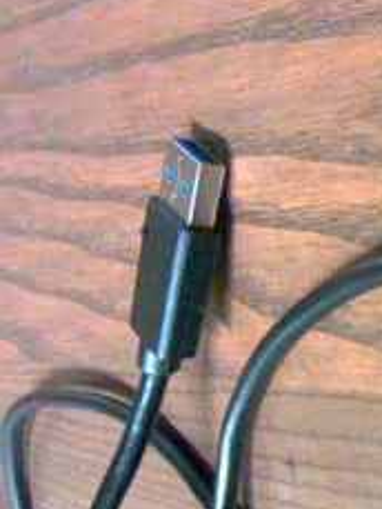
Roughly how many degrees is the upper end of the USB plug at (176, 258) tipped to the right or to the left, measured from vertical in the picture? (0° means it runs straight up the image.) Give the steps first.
Ends: upper (192, 141); lower (161, 373)
Result: to the right by 8 degrees

